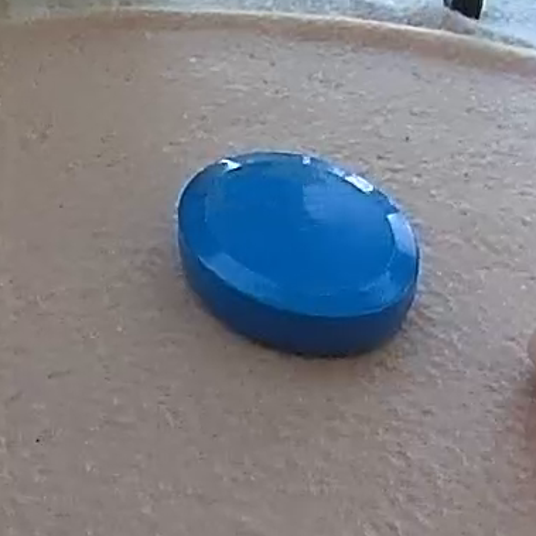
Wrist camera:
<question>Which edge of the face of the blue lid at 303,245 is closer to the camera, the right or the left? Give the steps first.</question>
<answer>Normal (right, down, forward): x=0.07, y=-0.68, z=-0.73
Result: Left.</answer>
